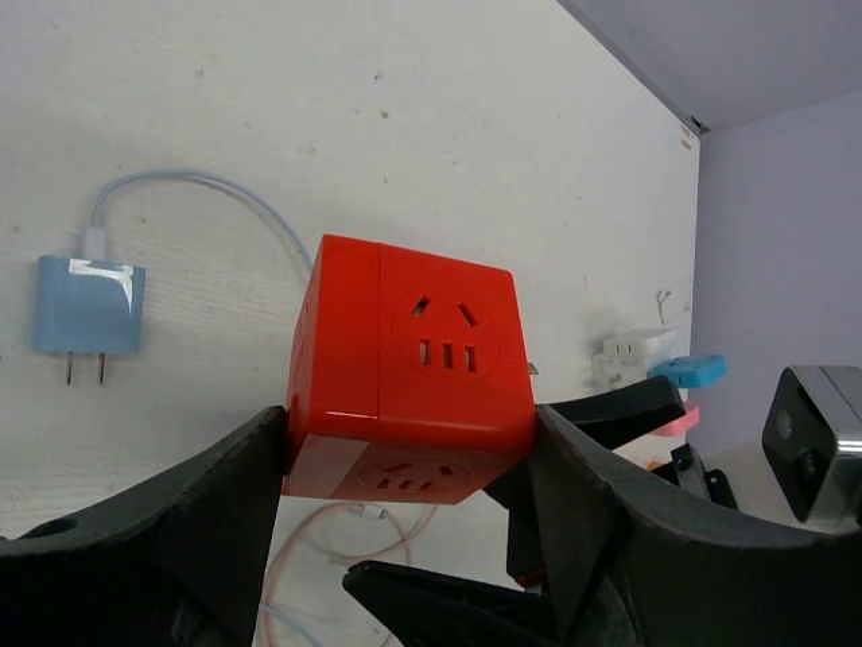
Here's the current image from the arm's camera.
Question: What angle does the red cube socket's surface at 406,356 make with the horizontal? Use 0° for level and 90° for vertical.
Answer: 35 degrees

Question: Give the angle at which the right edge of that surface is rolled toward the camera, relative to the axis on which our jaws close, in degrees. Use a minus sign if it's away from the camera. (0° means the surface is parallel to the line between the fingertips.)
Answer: -21

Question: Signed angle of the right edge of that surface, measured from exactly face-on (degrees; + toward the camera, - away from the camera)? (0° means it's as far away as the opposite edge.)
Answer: -22

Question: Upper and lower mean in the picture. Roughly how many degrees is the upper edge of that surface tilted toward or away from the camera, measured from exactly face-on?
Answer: 32 degrees away from the camera

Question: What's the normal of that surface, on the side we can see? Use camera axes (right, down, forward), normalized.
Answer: [0.36, -0.55, -0.75]

